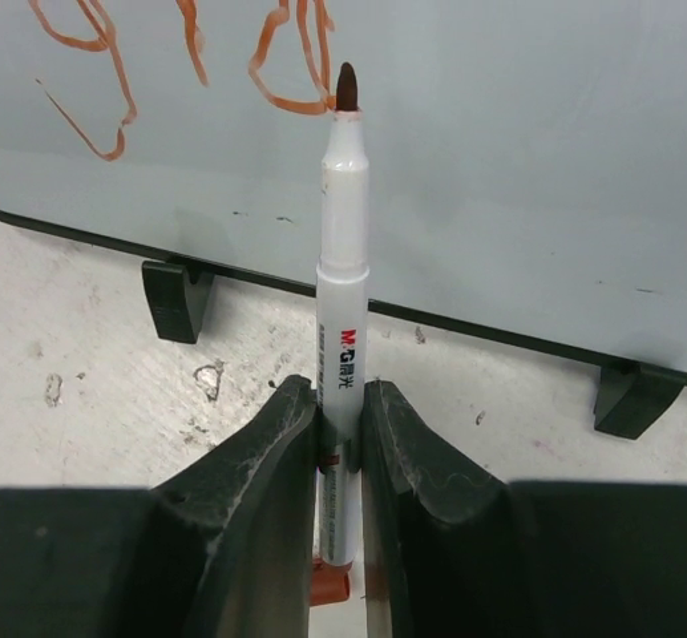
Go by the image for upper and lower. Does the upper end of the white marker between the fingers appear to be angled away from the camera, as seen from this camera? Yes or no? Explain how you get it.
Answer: Ends: upper (346, 63); lower (339, 565)
Axis, lower to upper (right, down, forward): (0.01, -0.86, -0.52)
Result: no
